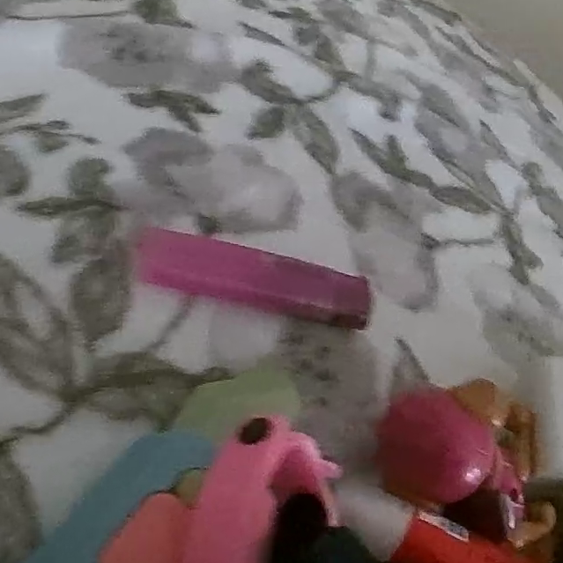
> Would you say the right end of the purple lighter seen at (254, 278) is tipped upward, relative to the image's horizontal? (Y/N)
N
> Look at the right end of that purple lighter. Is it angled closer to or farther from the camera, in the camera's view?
farther
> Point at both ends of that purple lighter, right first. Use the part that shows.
(370, 310) and (135, 250)
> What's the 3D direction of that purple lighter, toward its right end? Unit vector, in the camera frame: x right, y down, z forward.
x=0.92, y=0.23, z=0.33
